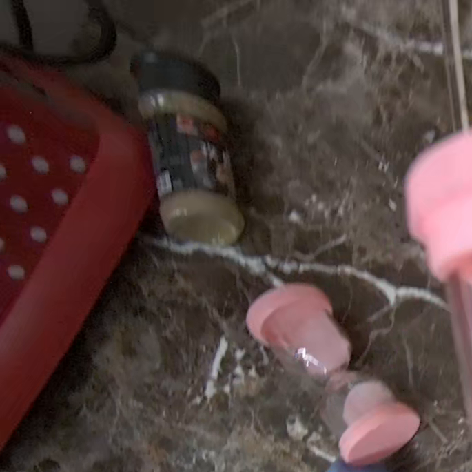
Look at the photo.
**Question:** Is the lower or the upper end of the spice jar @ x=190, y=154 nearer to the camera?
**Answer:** Lower.

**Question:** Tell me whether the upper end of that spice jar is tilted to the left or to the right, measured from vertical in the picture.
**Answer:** Left.

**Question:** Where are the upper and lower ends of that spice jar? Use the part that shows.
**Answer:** x=172, y=53 and x=206, y=243

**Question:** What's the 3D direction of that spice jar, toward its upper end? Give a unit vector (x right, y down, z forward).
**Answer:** x=-0.05, y=-0.89, z=0.46

